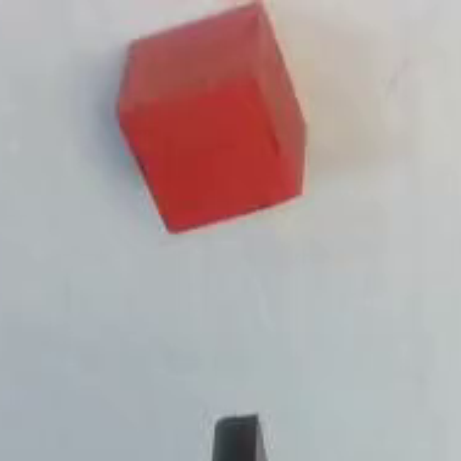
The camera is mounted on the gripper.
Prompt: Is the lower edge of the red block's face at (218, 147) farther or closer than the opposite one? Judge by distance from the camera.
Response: Farther.

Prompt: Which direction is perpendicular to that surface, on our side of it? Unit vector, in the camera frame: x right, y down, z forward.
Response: [-0.08, 0.54, -0.84]

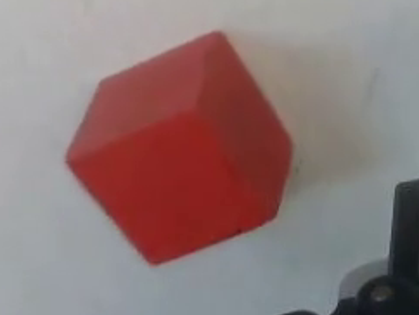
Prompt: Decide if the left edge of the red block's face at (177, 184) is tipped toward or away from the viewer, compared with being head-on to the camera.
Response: Away.

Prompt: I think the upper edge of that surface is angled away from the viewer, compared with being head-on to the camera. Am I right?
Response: Nope.

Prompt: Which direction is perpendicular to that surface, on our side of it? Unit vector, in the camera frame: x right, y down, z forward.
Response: [-0.19, 0.55, -0.81]

